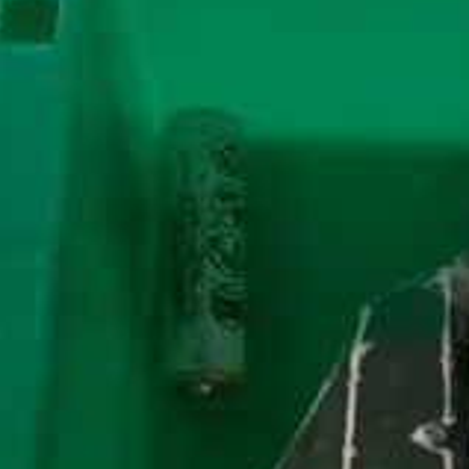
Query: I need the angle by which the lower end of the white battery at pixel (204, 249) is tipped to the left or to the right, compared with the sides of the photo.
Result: 0°
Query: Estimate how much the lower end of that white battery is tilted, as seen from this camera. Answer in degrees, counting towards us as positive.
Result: 19
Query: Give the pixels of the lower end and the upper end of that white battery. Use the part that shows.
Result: (203, 391) and (205, 110)
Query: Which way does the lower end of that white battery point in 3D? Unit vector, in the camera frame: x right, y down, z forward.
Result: (0.01, 0.94, -0.34)
